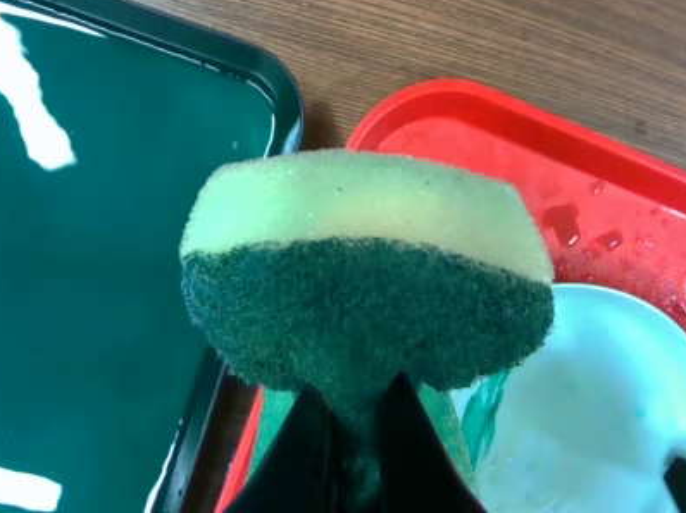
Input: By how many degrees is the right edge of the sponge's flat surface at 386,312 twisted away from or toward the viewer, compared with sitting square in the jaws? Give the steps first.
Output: Normal (right, down, forward): [0.06, 0.51, -0.86]
Line between the fingertips: [1.00, 0.01, -0.03]
Result: Away by 5°.
